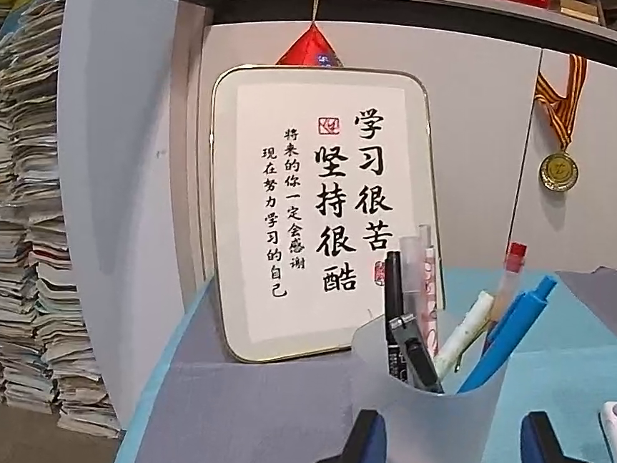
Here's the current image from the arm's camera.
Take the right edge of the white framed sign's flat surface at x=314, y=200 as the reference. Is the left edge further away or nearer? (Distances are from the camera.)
nearer

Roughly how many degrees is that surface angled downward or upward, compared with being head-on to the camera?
upward by 11 deg

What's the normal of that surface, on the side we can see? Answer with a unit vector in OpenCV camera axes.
x=0.18, y=-0.12, z=-0.98

